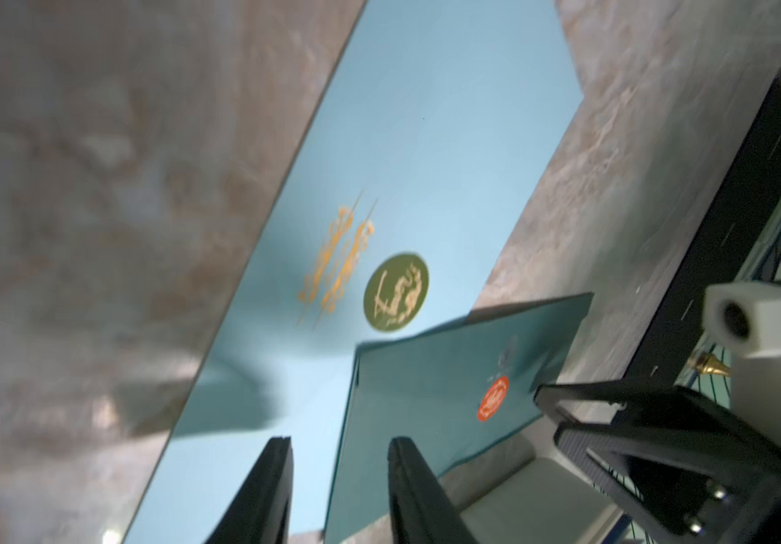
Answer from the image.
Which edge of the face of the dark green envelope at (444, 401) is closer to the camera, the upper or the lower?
Upper.
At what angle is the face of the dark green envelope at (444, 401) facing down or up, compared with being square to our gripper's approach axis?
2° up.
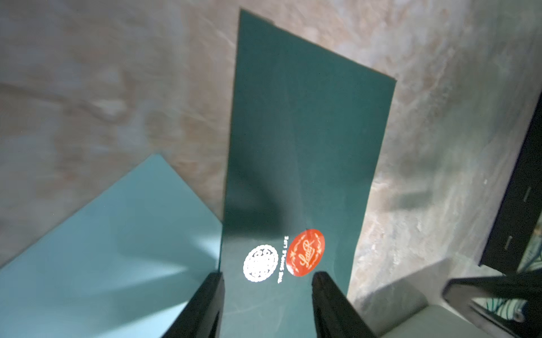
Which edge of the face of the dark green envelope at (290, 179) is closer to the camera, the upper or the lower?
Upper.
